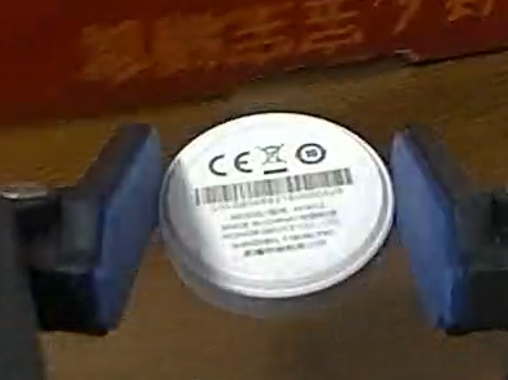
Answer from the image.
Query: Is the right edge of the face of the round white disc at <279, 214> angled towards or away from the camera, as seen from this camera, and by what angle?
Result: Towards the camera by 1°
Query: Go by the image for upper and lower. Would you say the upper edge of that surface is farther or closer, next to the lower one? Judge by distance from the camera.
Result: Farther
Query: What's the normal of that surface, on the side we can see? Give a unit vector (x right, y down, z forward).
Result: (-0.03, -0.59, -0.80)
